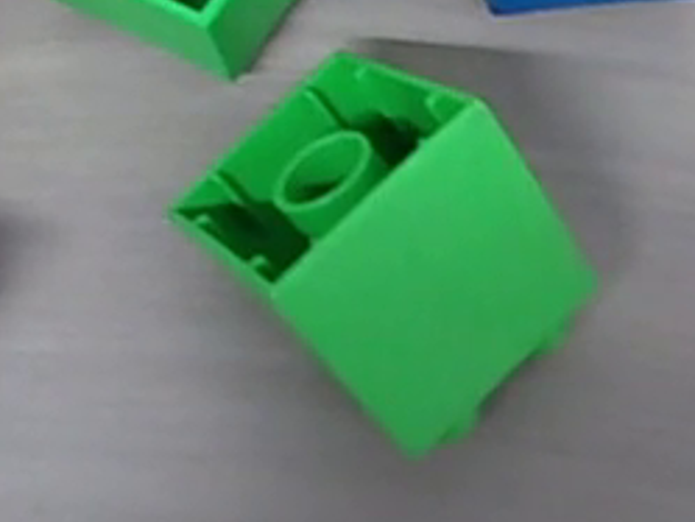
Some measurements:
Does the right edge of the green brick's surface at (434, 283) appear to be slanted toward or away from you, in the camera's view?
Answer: away
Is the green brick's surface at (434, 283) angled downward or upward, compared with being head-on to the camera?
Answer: down
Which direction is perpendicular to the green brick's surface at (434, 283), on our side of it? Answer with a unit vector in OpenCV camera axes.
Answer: (0.43, 0.29, -0.86)
